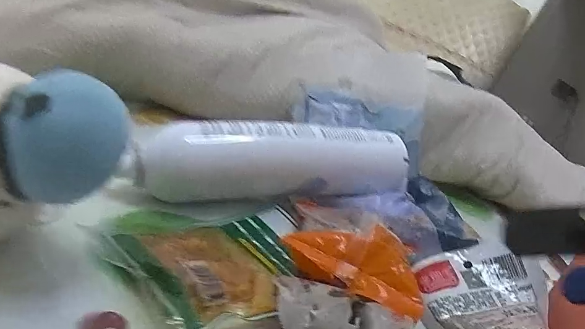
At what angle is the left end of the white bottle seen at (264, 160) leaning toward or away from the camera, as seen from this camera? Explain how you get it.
Ends: left (120, 169); right (408, 166)
Axis, right to left (right, down, forward): x=-0.91, y=-0.01, z=-0.42
Result: toward the camera by 24°
